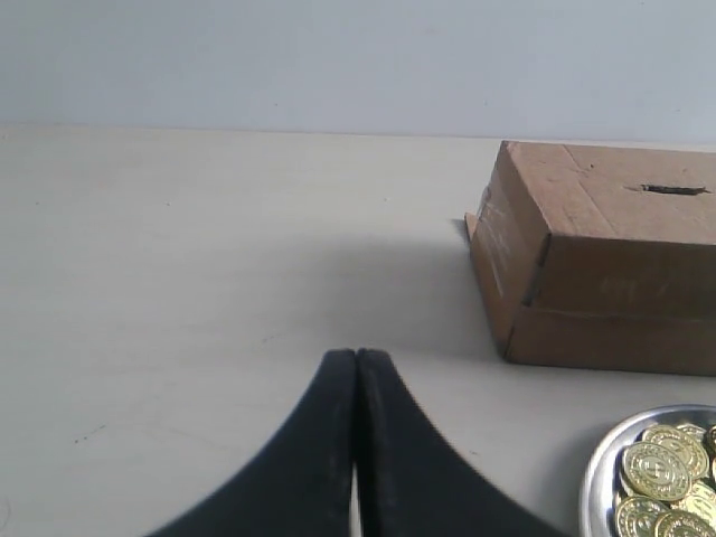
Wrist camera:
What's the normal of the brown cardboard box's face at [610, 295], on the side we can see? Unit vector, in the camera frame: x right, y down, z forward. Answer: x=-0.03, y=0.59, z=-0.80
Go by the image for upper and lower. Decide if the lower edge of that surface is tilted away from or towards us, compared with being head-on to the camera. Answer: Away.
